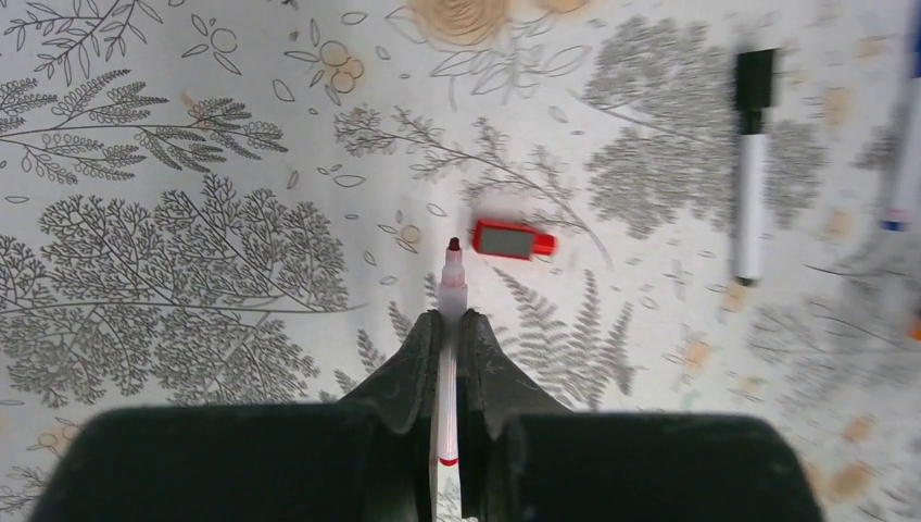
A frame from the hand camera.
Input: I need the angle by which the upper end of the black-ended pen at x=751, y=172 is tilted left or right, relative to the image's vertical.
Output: 1° right
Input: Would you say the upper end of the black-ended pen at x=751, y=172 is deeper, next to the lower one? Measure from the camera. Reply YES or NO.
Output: NO
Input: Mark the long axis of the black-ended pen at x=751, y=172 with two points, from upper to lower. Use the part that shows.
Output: x=754, y=51 and x=748, y=285
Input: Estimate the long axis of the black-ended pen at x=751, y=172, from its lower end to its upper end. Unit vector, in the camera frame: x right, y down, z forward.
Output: [-0.17, -0.94, -0.31]
